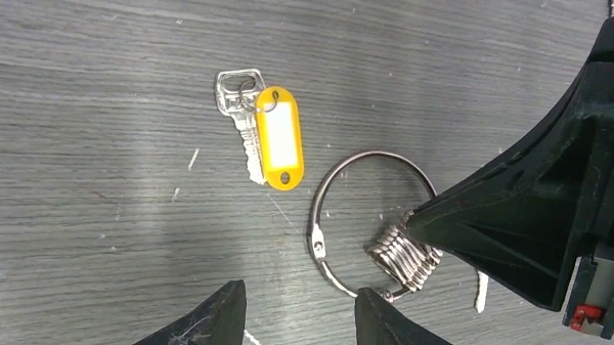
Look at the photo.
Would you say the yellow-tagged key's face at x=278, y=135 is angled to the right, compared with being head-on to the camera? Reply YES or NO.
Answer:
YES
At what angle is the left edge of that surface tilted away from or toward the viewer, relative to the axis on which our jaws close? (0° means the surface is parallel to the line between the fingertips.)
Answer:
Toward the viewer by 29°
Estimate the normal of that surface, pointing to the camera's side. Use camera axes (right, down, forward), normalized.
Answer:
[0.49, -0.02, -0.87]
